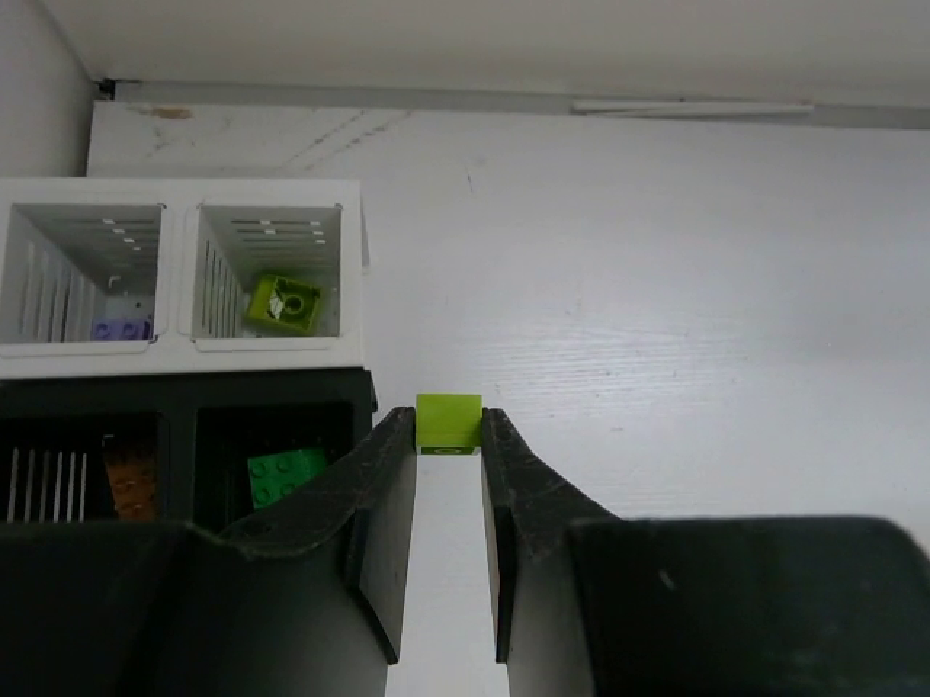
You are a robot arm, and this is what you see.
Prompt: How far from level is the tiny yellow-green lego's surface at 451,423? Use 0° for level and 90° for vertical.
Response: 11 deg

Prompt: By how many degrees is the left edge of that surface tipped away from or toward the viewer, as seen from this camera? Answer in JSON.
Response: {"direction": "away", "degrees": 2}

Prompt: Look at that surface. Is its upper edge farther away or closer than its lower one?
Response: farther away

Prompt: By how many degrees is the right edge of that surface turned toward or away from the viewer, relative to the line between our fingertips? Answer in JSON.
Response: {"direction": "none", "degrees": 0}

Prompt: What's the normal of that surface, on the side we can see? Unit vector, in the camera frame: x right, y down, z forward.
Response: (-0.02, -0.36, -0.93)

